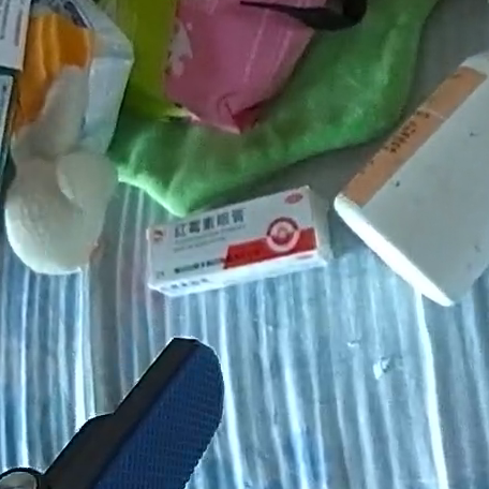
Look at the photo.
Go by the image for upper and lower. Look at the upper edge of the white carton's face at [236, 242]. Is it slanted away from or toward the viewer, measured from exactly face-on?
Away.
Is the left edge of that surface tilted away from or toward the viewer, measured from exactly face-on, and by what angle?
Away by 27°.
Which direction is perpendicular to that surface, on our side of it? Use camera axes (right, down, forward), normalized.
x=-0.43, y=-0.26, z=-0.87
